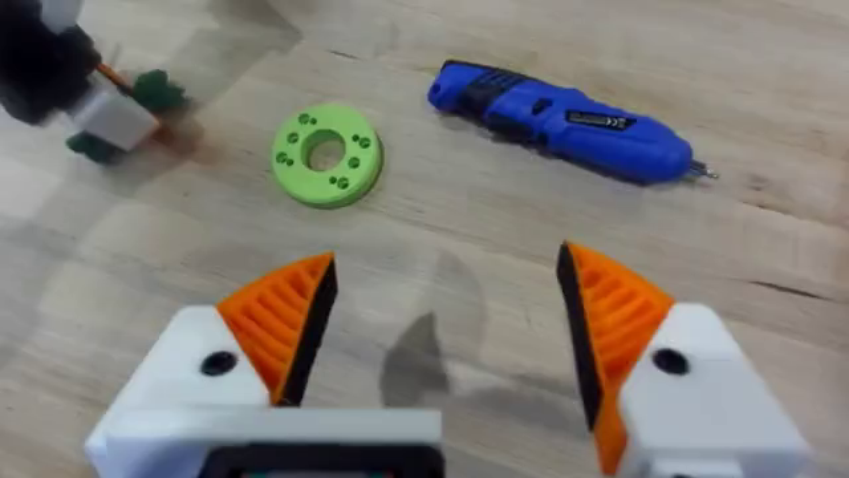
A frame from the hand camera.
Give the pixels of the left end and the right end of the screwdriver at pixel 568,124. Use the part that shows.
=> 434,74 and 716,180
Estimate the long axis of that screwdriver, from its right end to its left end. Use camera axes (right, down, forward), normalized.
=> x=-0.90, y=-0.40, z=0.18
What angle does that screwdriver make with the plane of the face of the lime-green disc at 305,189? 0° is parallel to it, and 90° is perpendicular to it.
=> 0 degrees
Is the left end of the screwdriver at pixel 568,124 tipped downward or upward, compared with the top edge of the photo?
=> upward
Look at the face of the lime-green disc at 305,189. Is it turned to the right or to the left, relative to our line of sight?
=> to the left
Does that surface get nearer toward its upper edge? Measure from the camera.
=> no
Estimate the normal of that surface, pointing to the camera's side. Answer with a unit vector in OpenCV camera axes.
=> x=-0.09, y=-0.25, z=-0.96
